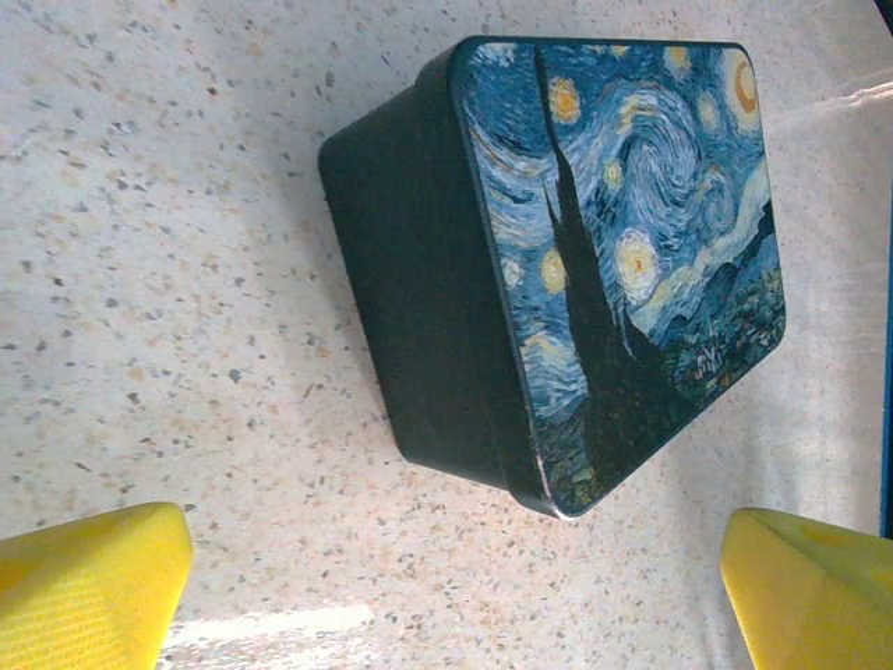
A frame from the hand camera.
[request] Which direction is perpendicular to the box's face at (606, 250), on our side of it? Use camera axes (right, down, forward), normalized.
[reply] (0.62, 0.00, -0.79)
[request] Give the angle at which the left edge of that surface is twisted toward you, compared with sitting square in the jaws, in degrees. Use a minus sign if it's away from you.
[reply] 39
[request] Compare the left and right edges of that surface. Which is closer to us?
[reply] left
